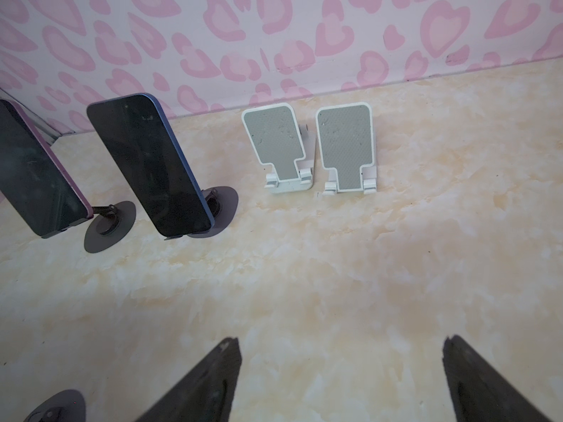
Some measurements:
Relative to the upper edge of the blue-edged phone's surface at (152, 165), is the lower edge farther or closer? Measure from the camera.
Farther.
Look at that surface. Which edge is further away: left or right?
Left.
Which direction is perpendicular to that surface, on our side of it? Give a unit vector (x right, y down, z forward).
(-0.21, 0.48, -0.85)
